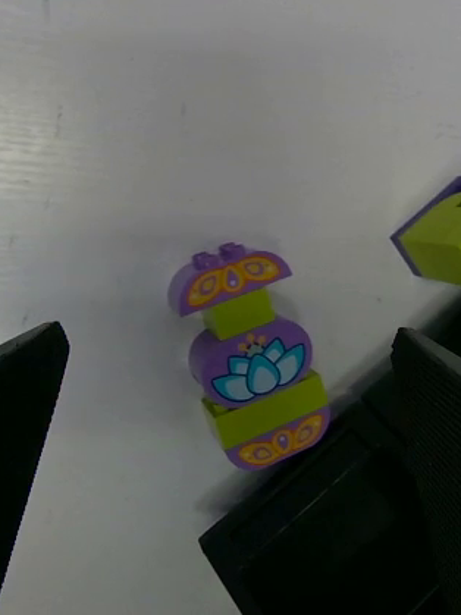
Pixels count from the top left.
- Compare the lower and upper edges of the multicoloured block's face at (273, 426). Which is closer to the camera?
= Upper.
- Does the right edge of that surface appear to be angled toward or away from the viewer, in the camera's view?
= Away.
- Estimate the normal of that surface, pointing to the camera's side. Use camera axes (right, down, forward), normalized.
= x=0.28, y=0.16, z=-0.95
